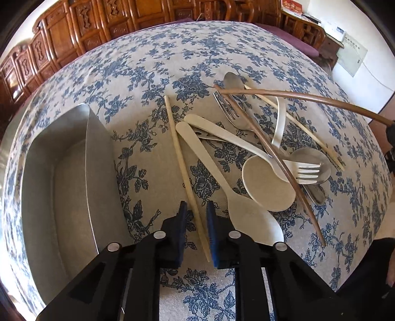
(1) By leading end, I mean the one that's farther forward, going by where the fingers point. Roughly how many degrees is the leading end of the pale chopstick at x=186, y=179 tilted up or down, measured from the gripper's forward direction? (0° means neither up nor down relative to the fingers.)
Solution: Up by 52 deg.
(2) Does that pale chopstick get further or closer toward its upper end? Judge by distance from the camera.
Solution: Further.
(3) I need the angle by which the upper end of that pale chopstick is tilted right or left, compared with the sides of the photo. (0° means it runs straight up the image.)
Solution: Left by 15 deg.
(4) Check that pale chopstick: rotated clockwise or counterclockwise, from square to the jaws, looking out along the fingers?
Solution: Counterclockwise.
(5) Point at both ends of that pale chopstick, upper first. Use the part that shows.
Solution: x=165, y=95 and x=210, y=261
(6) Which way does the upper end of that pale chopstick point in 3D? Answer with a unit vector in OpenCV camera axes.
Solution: x=-0.27, y=-0.87, z=0.41
